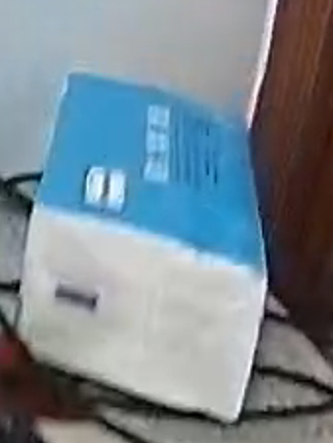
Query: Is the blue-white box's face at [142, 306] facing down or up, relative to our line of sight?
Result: down
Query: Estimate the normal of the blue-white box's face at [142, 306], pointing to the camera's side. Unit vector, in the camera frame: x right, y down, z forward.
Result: (0.01, 0.32, -0.95)
